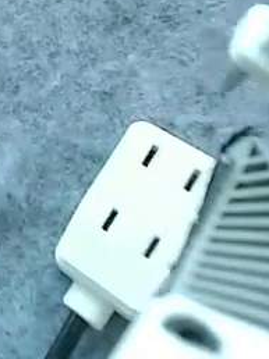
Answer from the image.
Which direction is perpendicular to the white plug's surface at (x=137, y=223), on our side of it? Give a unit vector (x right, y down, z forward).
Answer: x=0.05, y=-0.25, z=-0.97
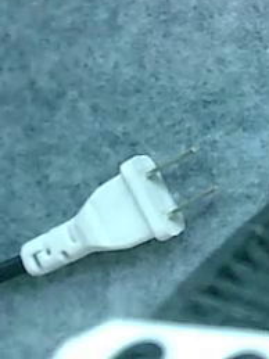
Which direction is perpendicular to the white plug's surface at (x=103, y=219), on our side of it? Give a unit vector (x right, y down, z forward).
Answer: x=-0.40, y=0.07, z=-0.91
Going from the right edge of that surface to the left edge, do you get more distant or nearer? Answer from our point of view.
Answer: More distant.
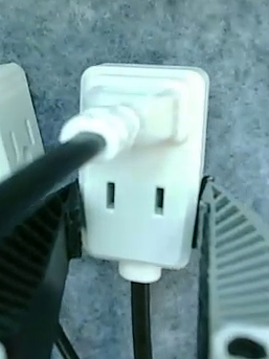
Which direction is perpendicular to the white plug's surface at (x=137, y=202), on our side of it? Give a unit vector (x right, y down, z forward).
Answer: x=-0.21, y=0.31, z=-0.93
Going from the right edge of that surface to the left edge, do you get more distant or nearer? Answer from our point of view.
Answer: More distant.
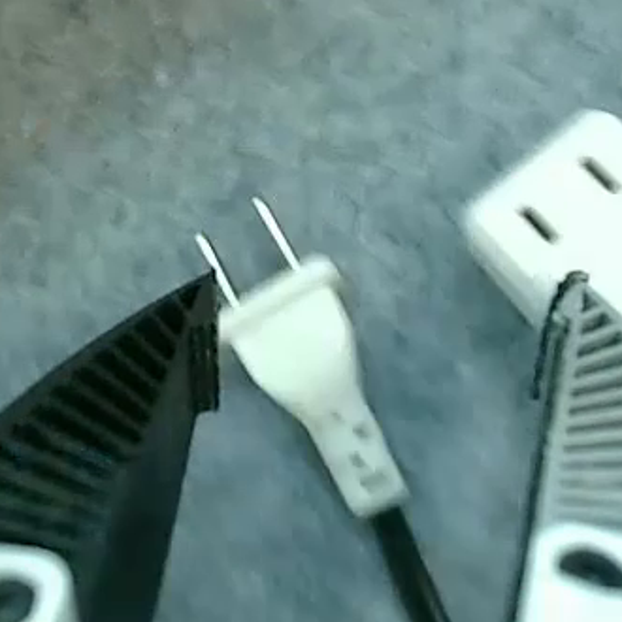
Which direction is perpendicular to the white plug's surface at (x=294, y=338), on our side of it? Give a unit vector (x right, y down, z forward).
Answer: x=0.01, y=-0.15, z=-0.99
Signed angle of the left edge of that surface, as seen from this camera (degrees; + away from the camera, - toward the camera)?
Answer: 1
